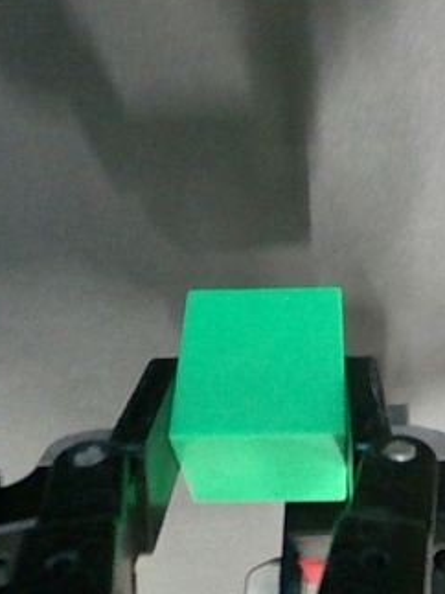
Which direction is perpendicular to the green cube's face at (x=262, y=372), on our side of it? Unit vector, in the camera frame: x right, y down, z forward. (-0.13, -0.56, -0.82)
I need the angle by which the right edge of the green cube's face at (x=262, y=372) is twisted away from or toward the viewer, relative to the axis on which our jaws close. Toward by 1°.
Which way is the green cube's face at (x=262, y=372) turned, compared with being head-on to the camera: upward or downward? Up.
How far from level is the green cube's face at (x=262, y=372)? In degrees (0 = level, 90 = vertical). 86°.
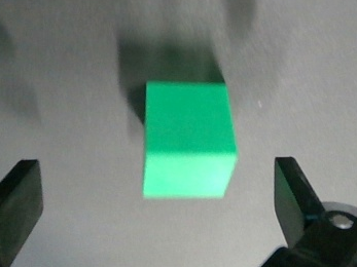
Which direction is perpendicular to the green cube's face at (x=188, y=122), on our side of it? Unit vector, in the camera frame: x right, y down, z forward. (0.08, -0.51, -0.86)
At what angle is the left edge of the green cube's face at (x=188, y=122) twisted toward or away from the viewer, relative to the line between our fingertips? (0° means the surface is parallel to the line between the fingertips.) Toward by 6°.
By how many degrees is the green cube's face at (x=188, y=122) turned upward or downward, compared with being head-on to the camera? Up by 32°.
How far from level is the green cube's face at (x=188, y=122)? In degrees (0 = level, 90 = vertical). 87°.
